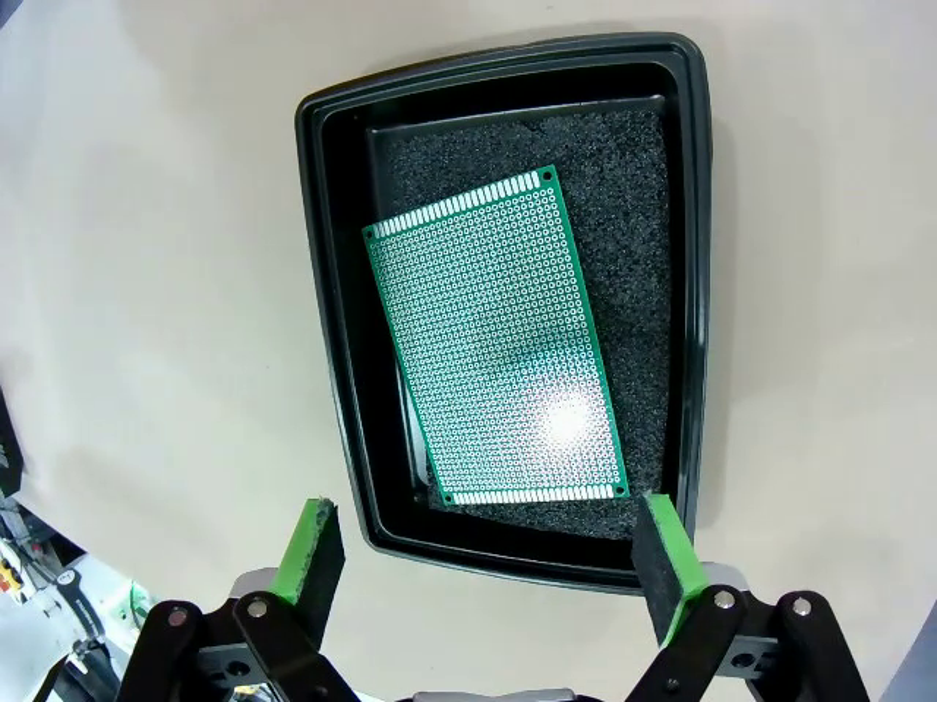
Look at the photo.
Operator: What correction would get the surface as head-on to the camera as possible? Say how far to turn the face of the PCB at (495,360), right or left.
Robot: turn it 21° right
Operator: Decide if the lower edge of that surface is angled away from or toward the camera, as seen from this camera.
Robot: away
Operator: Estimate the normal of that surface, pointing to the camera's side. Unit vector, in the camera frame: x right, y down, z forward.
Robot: (-0.39, 0.27, -0.88)
